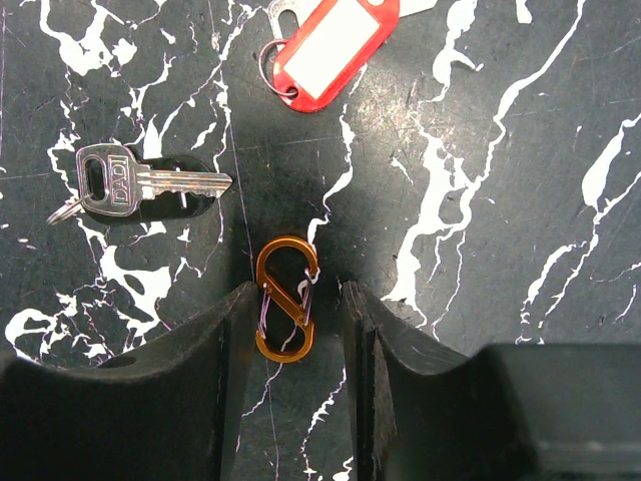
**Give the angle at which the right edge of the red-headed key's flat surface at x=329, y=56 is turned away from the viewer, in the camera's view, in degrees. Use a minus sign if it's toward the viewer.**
3

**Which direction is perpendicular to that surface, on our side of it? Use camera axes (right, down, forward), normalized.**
x=0.03, y=0.26, z=-0.96

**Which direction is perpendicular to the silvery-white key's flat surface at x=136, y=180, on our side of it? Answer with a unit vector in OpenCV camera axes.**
x=0.01, y=0.25, z=-0.97

